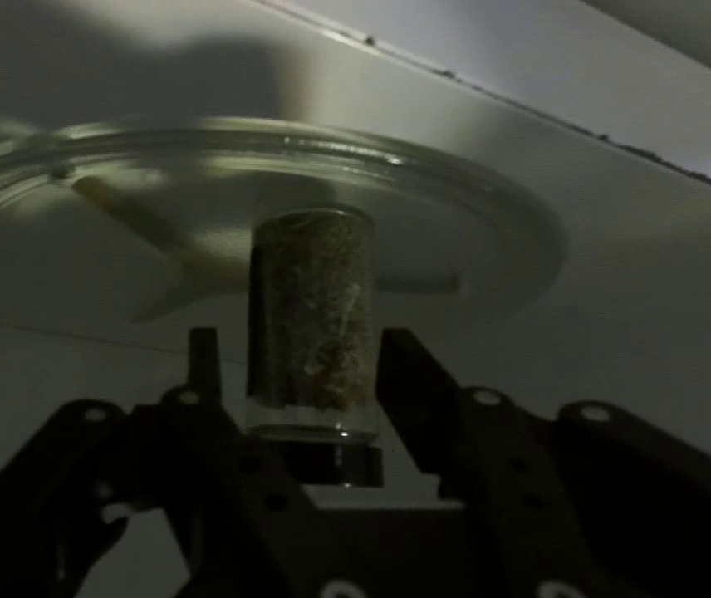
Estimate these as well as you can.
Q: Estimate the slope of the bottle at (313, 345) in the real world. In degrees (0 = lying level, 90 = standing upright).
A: 86°
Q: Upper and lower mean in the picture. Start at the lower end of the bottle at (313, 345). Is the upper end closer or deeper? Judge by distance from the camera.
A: deeper
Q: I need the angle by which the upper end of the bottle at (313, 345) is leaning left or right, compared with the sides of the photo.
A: 0°
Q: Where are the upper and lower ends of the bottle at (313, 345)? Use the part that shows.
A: (312, 209) and (314, 485)
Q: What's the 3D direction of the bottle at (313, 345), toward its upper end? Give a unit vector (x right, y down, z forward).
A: [-0.03, -0.93, 0.37]
